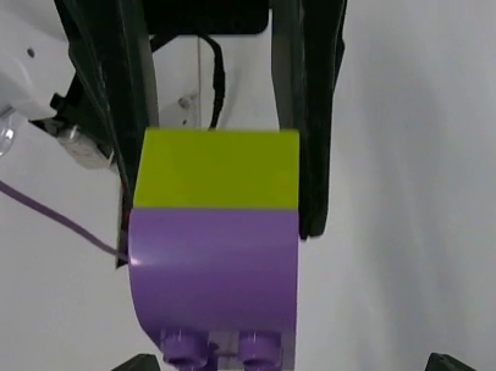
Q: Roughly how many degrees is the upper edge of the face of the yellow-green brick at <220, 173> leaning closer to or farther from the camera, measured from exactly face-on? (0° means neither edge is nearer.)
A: Farther by 35 degrees.
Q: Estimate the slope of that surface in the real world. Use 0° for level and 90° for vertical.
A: 30 degrees.
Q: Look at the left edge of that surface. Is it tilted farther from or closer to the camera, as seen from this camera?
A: Farther.
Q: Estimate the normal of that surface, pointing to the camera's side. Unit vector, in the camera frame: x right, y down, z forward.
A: x=-0.07, y=-0.55, z=-0.83
